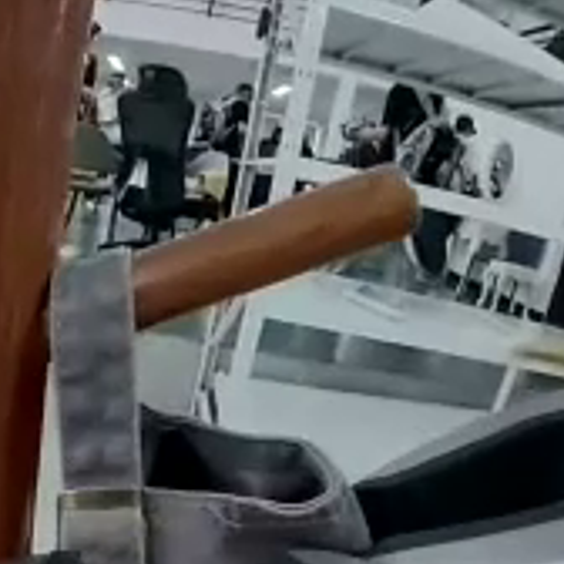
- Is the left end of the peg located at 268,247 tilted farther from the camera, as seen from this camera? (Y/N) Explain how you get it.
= Ends: left 126,300; right 417,192
Axis, right to left (right, down, forward): [-0.92, 0.35, -0.18]
Result: N
